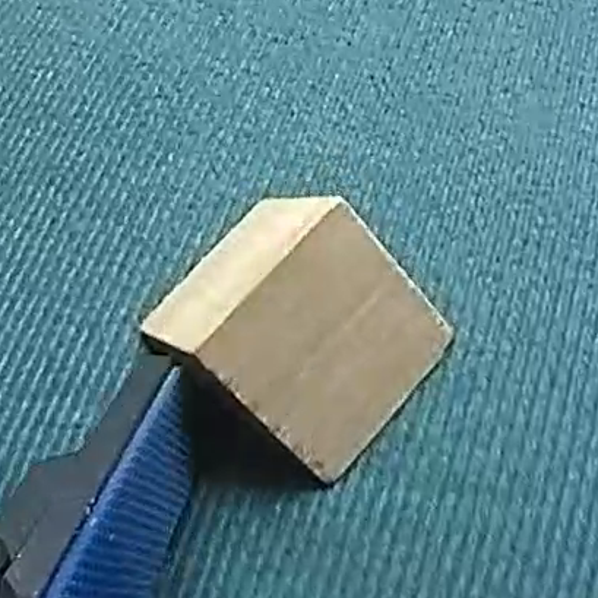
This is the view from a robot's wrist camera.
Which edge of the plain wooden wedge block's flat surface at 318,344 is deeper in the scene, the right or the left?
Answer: right
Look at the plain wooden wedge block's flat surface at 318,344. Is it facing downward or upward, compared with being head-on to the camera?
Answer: down
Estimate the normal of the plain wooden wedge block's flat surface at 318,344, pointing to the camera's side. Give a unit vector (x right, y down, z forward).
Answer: [0.46, 0.13, -0.88]
